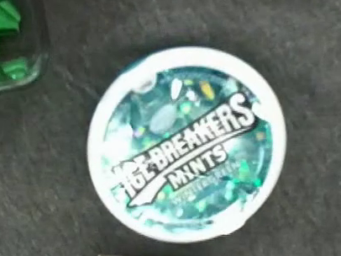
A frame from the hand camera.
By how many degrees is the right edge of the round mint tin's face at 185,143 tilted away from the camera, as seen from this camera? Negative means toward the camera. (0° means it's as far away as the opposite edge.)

7

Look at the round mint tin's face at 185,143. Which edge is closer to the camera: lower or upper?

the upper edge

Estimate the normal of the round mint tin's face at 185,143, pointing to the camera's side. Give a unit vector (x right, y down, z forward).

(0.09, 0.19, -0.98)

